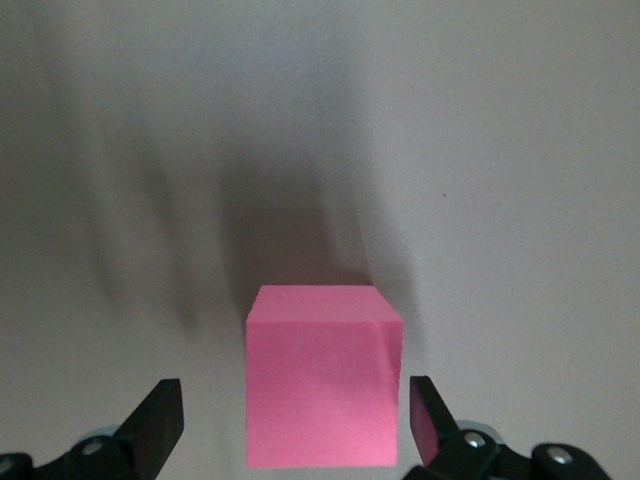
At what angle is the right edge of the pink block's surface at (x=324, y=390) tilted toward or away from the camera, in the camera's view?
Away from the camera by 2°.
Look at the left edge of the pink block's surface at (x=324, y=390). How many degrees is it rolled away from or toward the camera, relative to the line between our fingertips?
Toward the camera by 1°.
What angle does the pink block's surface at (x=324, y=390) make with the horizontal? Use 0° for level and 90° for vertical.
1°.
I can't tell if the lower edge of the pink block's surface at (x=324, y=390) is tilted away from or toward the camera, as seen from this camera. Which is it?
Away from the camera.
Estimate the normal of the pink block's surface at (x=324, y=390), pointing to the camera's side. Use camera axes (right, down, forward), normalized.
x=0.02, y=0.08, z=-1.00
